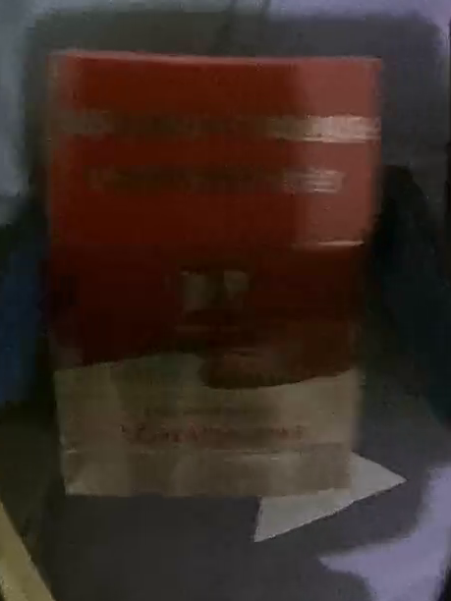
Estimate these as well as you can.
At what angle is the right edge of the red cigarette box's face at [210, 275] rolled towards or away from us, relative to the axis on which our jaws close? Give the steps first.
Normal (right, down, forward): x=0.04, y=0.39, z=-0.92
Line between the fingertips: x=1.00, y=0.00, z=0.03
Result: Away by 1 degree
